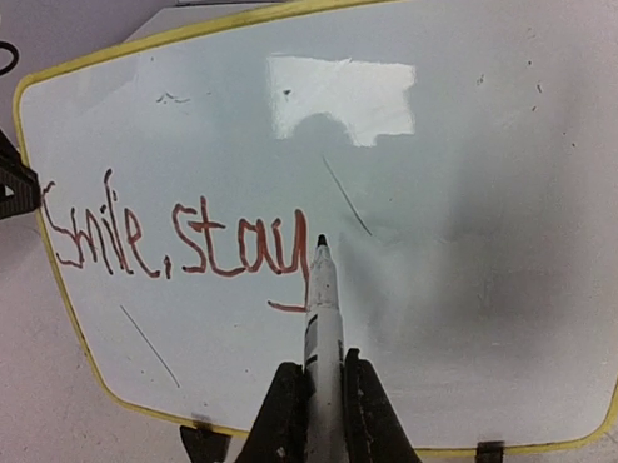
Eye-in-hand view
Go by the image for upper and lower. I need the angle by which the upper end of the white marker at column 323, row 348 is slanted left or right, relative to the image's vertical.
2° left.
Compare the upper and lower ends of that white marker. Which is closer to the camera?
Lower.
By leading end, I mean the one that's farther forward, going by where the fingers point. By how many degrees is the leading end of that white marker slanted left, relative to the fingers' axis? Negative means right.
1
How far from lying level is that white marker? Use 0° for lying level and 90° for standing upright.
31°.
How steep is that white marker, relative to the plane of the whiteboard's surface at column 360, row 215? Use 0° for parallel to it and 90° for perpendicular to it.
74°.
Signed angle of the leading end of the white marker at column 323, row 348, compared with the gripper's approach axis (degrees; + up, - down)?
-12
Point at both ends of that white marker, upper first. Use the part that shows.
column 320, row 234 and column 327, row 462
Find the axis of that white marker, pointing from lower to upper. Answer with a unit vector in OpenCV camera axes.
x=0.01, y=-0.39, z=0.92
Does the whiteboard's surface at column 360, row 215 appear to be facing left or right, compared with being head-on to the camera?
Left.
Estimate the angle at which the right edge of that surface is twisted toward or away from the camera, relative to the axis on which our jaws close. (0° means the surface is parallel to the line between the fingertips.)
15° toward.
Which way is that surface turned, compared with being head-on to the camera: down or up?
Down.
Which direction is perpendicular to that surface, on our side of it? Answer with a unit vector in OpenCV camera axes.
x=-0.29, y=0.38, z=-0.88
